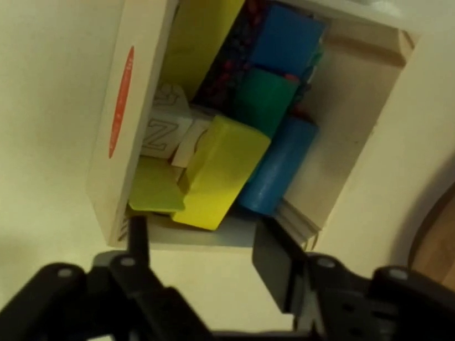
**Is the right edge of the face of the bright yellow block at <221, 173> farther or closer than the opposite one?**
farther

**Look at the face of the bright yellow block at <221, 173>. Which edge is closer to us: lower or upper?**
upper

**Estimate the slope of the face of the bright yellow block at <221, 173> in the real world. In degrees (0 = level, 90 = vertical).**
5 degrees

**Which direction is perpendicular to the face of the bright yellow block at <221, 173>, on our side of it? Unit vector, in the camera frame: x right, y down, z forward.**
(0.37, 0.45, -0.81)

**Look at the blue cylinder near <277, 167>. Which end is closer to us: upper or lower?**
upper

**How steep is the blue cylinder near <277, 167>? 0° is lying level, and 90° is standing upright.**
1 degree

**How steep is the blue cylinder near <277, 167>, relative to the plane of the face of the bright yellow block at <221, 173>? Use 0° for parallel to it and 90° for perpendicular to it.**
1 degree

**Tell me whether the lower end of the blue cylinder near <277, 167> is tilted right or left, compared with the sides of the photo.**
left

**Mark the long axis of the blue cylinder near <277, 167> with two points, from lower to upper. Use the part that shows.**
<253, 212> and <304, 119>

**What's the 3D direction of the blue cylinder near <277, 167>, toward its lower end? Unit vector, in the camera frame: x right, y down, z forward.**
(-0.41, 0.87, 0.26)

